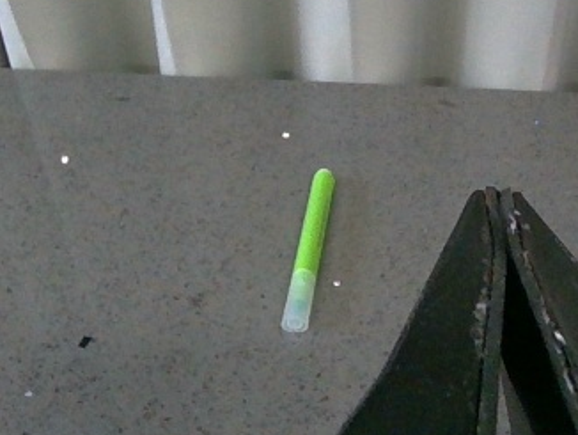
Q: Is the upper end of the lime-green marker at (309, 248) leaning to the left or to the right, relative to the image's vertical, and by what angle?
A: Right by 11°.
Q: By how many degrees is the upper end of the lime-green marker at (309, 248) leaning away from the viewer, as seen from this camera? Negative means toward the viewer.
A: 44
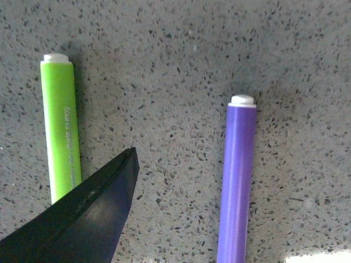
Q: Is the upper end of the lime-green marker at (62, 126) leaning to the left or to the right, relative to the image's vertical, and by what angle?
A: Left by 5°.
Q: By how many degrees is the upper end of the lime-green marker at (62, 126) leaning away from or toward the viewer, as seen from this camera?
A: Toward by 4°.
